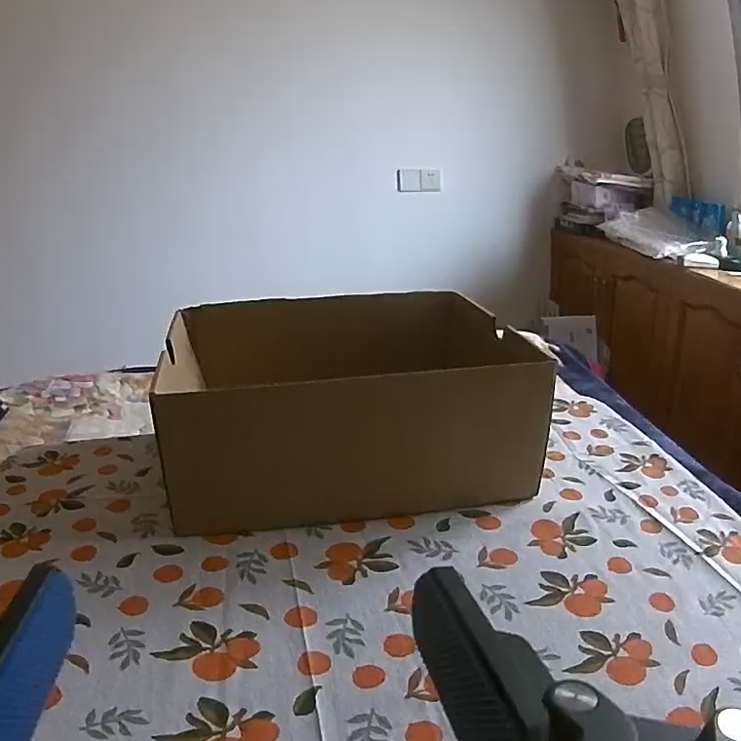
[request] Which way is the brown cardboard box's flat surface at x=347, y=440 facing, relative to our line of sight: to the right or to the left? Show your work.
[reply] Normal (right, down, forward): [0.23, 0.38, -0.90]
Result: Right
